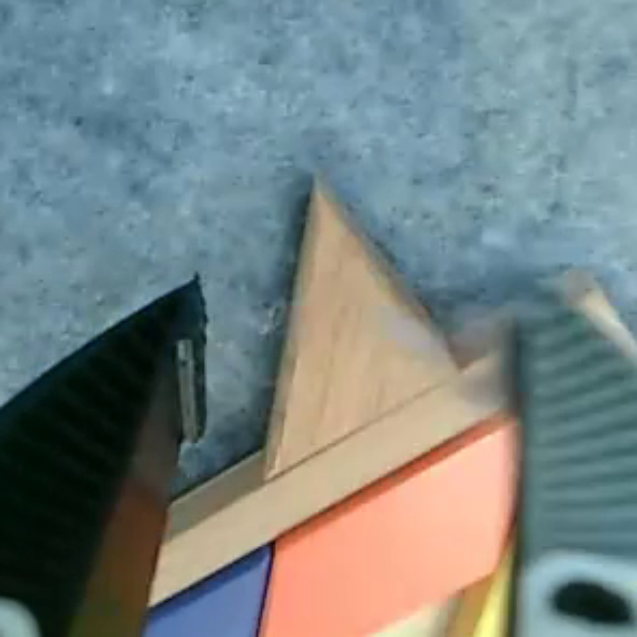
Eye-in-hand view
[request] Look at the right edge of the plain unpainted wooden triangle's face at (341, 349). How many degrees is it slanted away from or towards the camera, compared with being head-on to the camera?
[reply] Away by 4 degrees.
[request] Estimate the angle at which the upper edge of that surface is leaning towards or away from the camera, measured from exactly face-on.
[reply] Towards by 31 degrees.
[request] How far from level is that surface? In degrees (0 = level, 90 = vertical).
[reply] 4 degrees.
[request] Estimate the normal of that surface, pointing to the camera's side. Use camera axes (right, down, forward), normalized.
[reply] [0.04, 0.48, -0.87]
